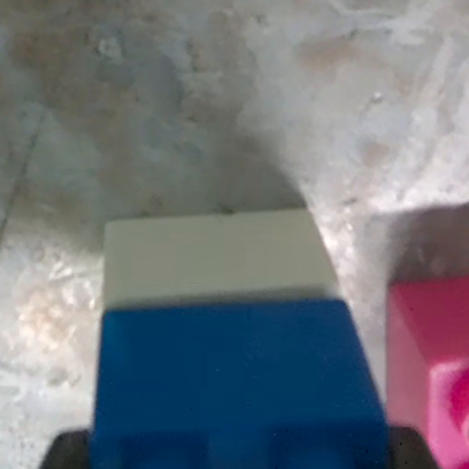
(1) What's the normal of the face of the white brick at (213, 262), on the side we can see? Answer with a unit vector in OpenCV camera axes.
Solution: x=-0.03, y=-0.85, z=-0.52
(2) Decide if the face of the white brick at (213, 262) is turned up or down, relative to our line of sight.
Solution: Up.
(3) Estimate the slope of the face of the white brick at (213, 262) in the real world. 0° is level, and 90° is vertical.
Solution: 89°.
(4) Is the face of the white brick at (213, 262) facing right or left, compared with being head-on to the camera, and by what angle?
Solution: Left by 5°.
